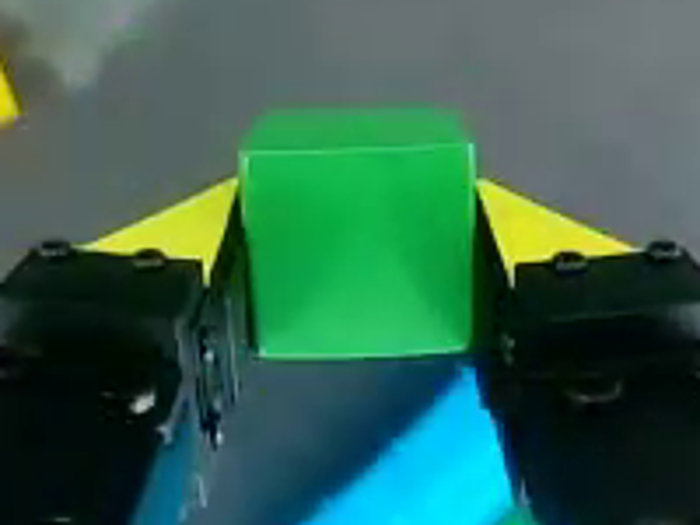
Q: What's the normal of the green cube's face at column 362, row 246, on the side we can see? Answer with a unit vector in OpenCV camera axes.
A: [-0.02, 0.32, -0.95]
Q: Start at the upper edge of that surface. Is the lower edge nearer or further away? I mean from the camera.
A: Further away.
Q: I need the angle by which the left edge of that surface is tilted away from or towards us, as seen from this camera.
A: 0°.
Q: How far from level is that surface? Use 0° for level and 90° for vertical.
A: 6°.
